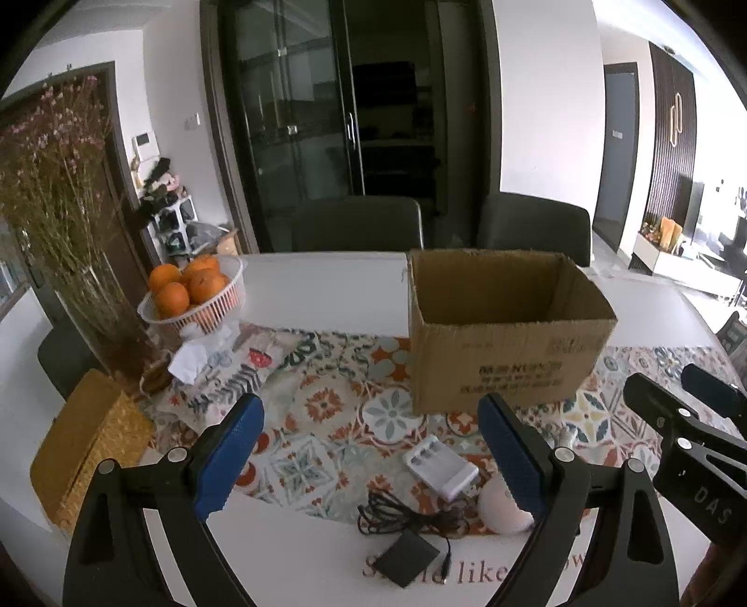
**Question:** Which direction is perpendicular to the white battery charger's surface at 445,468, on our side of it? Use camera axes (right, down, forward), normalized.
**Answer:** [-0.26, -0.89, -0.37]

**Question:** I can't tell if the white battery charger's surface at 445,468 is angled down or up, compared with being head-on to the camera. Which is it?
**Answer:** Up

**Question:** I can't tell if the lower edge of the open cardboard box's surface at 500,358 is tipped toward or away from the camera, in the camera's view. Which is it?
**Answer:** Away from the camera

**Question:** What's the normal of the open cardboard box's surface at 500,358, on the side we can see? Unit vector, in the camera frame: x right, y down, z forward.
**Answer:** [-0.03, 0.61, -0.79]

